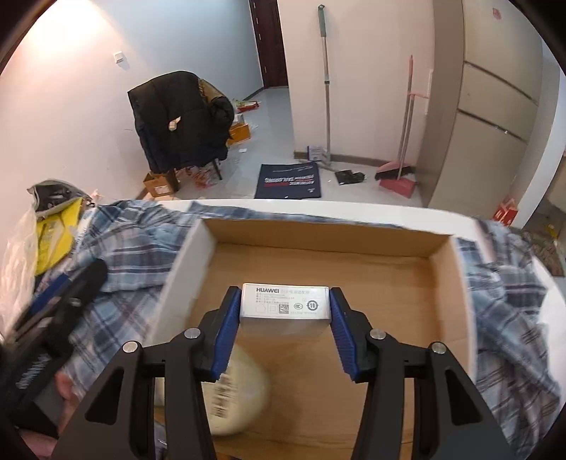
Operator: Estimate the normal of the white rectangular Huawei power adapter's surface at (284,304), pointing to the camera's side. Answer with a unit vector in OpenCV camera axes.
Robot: x=0.09, y=-0.63, z=-0.77
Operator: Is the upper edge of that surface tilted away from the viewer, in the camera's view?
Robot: yes
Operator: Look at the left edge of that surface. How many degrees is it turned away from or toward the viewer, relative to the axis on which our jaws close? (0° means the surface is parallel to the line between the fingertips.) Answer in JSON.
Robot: {"direction": "toward", "degrees": 5}
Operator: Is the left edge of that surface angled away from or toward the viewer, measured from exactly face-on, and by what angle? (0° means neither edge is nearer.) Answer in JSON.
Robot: {"direction": "toward", "degrees": 6}
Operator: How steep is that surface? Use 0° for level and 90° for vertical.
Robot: 12 degrees
